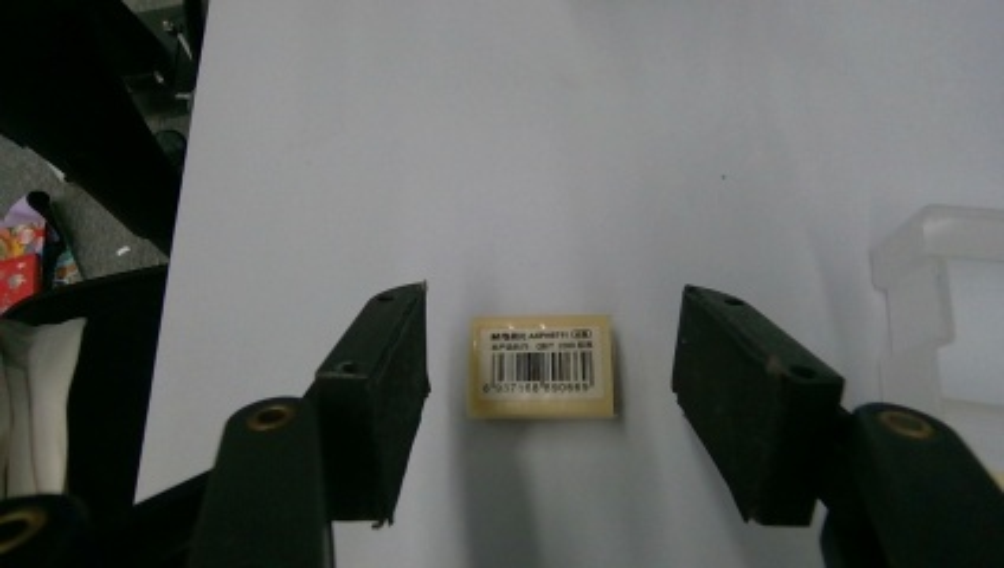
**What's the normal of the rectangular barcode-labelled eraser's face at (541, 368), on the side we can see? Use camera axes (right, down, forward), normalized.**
(-0.11, -0.30, -0.95)

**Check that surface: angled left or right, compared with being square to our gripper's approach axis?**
left

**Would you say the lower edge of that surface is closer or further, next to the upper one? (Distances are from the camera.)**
closer

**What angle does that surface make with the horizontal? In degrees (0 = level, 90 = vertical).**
3 deg

